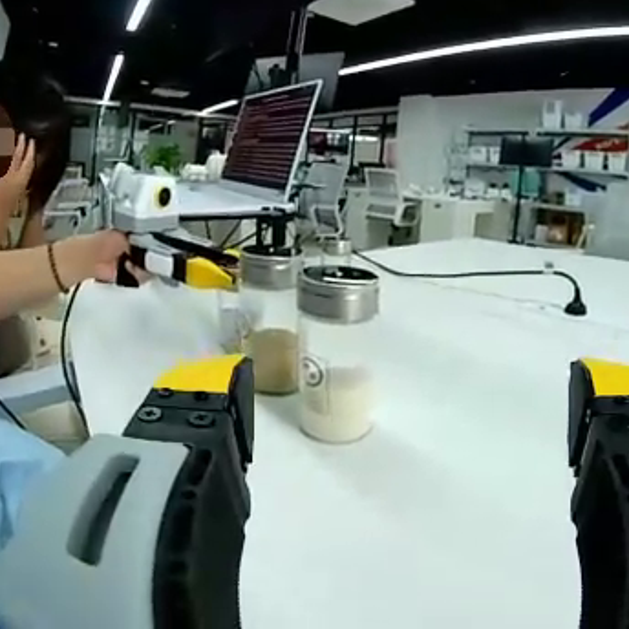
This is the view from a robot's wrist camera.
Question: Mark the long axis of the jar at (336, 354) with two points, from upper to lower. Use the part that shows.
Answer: (338, 267) and (337, 441)

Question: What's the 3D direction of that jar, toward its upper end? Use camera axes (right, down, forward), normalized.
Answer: x=0.02, y=-0.92, z=-0.38

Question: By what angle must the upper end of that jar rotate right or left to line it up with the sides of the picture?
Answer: 0°

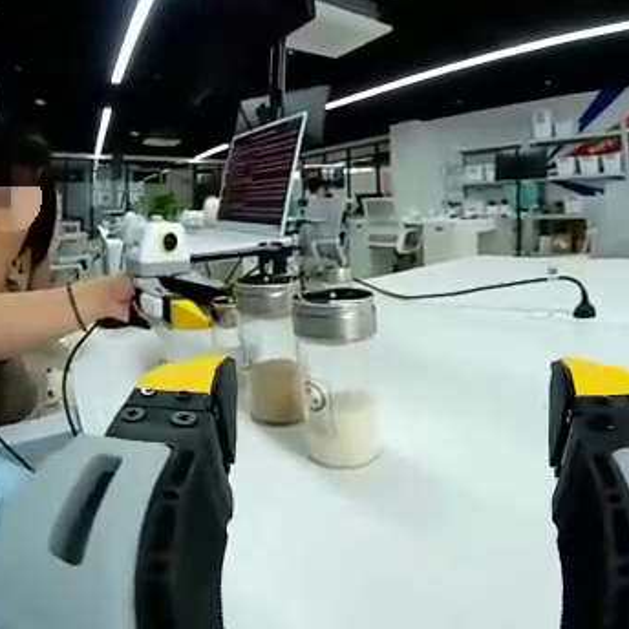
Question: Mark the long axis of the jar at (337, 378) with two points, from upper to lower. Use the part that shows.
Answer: (328, 288) and (349, 466)

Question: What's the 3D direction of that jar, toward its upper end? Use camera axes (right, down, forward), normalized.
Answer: x=-0.08, y=-0.95, z=-0.29

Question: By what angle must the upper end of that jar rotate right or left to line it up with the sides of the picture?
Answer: turn it 7° right

